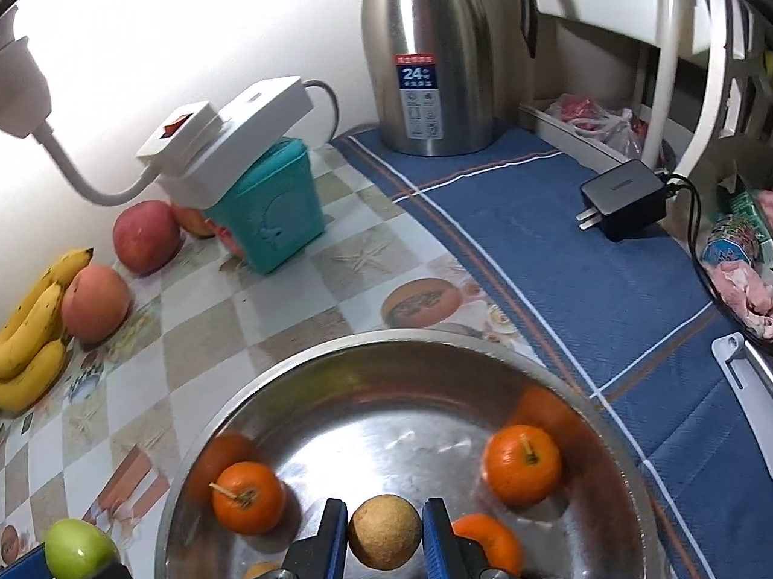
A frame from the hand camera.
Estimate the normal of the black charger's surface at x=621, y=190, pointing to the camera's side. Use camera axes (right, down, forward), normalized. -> [-0.59, -0.35, -0.73]
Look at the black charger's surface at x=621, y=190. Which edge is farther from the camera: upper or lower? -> The upper edge.
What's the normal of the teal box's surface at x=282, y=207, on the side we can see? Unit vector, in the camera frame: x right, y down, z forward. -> [0.73, 0.46, -0.50]
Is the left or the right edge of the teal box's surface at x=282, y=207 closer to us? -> The left edge.
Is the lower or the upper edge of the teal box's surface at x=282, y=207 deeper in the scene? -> The lower edge.
